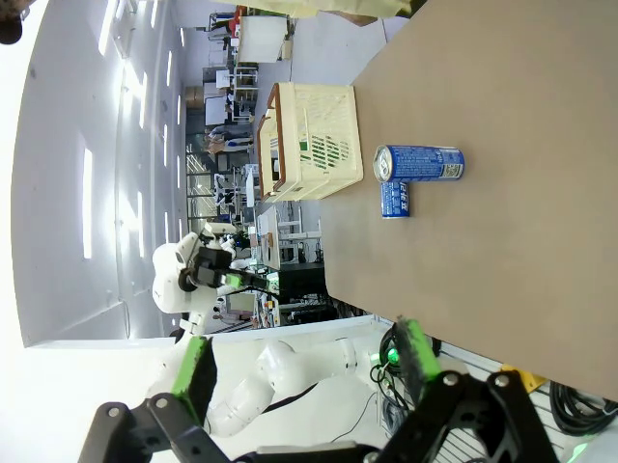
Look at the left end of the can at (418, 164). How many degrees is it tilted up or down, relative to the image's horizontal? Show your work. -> Ends: left (373, 163); right (464, 166)
Result: 2 degrees up
